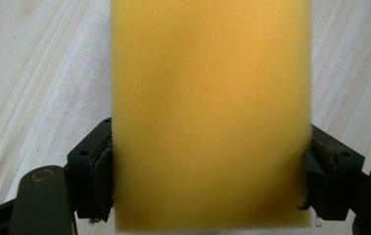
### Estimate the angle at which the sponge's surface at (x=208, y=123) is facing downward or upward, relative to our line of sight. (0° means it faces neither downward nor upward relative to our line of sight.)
down by 4 degrees

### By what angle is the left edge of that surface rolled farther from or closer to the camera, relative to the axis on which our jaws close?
closer by 1 degree

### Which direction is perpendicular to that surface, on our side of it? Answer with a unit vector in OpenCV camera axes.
(0.02, 0.05, -1.00)

